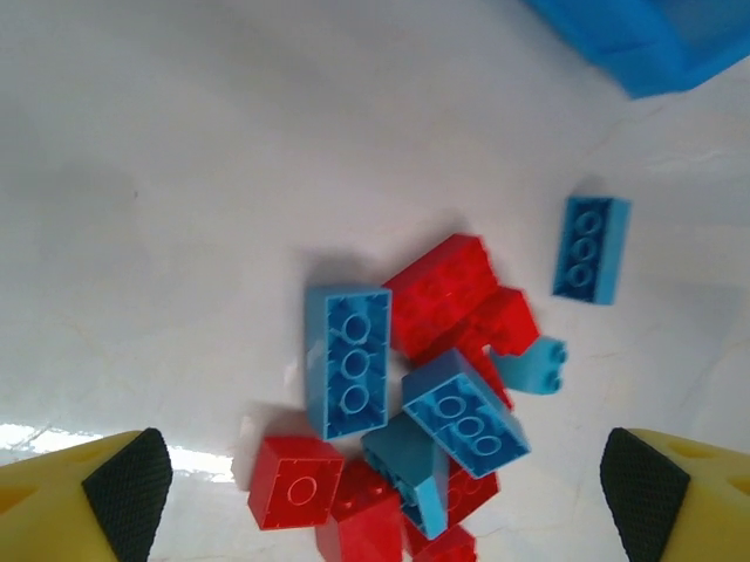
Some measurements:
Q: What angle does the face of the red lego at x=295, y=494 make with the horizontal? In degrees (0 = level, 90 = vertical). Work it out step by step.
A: Normal (right, down, forward): x=0.58, y=0.09, z=-0.81
Up: x=0.52, y=0.16, z=-0.84
Result: 5°
